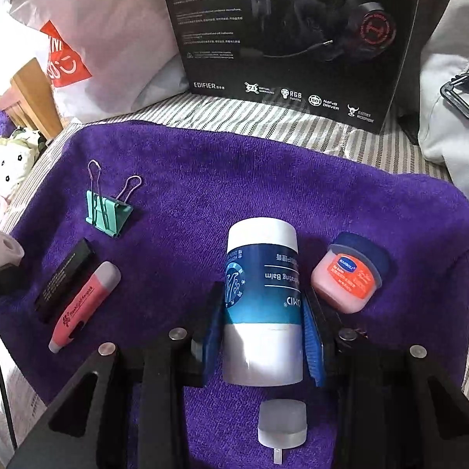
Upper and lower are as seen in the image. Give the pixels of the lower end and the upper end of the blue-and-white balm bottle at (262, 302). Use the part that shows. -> (264, 386) and (260, 217)
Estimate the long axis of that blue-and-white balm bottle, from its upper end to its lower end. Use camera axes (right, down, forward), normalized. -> (-0.03, 0.92, -0.40)
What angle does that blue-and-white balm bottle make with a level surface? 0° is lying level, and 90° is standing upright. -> 1°
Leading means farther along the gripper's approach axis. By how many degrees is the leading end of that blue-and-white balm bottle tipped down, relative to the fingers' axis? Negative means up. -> -50
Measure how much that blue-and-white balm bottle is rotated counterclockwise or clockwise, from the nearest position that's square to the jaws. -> 2° counterclockwise
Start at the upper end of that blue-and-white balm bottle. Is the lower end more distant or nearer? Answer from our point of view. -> nearer
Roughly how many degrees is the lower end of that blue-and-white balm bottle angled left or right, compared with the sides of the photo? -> 1° right
